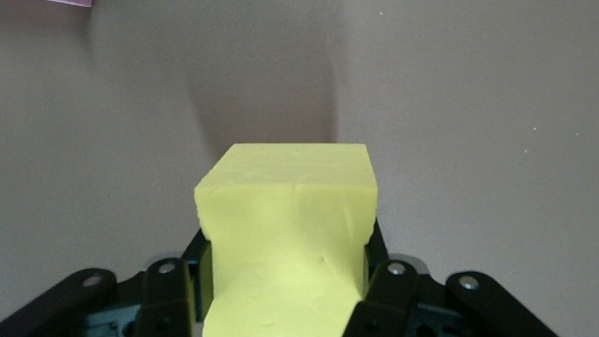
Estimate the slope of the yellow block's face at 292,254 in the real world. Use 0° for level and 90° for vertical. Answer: 5 deg
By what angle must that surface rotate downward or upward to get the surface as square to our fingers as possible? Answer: turn it 4 deg upward
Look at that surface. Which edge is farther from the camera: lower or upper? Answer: the lower edge
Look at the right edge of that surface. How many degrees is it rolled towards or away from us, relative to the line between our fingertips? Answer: 0 deg
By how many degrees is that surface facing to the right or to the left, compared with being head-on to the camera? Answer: 4 deg to the left
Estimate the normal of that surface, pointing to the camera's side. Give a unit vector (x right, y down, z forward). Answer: [-0.05, 0.32, -0.95]
